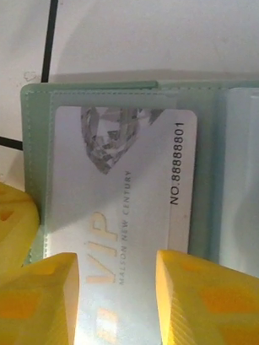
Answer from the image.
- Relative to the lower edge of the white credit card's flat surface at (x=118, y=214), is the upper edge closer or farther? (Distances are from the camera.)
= Closer
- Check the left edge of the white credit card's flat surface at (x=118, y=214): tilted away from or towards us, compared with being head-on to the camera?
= Away from us
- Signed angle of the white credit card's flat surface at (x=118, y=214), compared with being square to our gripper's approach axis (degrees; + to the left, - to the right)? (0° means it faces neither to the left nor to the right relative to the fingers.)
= 32
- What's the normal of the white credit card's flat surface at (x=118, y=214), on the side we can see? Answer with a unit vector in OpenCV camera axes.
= [-0.46, 0.11, -0.88]
